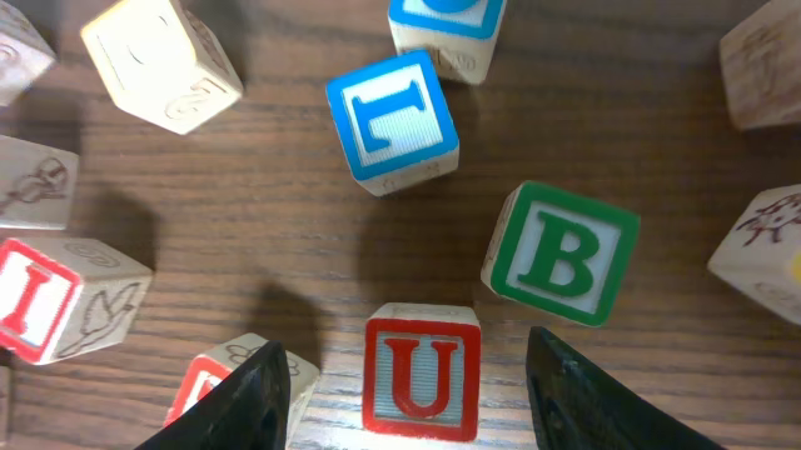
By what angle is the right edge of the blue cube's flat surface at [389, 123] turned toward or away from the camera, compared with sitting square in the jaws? Toward by 7°.
